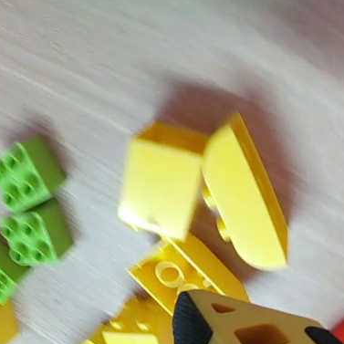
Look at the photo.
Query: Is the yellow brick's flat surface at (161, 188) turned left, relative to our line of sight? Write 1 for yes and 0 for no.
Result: 1
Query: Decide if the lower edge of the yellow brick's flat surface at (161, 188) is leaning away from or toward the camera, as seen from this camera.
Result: away
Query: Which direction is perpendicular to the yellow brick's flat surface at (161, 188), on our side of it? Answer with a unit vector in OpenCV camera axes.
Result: x=-0.27, y=0.32, z=-0.91
